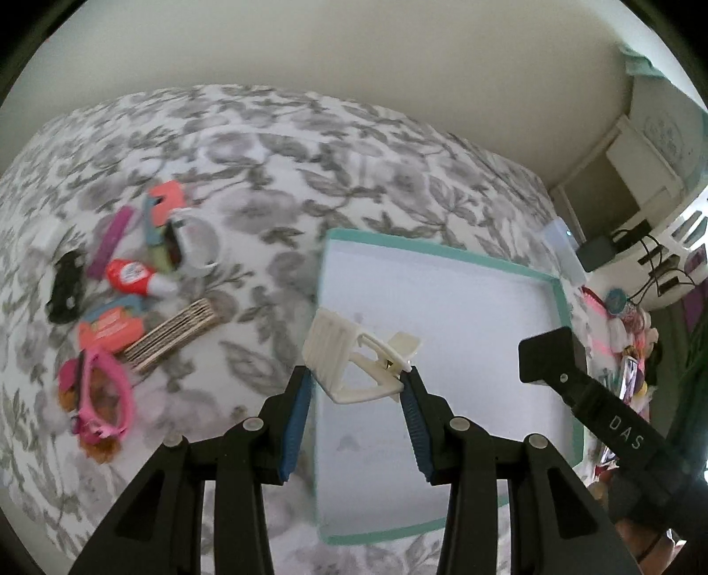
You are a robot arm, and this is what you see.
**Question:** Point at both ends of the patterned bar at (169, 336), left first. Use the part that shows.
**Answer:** (127, 368) and (213, 306)

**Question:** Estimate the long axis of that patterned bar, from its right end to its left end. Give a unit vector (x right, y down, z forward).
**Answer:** [-0.74, 0.50, -0.45]

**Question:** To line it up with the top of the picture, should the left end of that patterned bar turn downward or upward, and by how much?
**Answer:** Turn it 35 degrees up.

